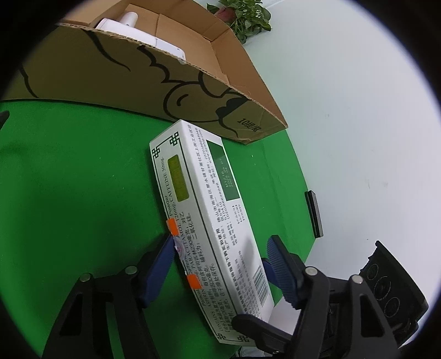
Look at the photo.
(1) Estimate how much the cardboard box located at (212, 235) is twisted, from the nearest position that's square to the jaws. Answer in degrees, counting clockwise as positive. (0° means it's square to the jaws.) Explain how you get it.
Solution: Ends: upper (182, 120); lower (248, 346)
Axis, lower to upper (right, down, forward): [-0.27, -0.94, 0.18]
Fingers: [0.00, -0.20, 0.98]
Result: -17
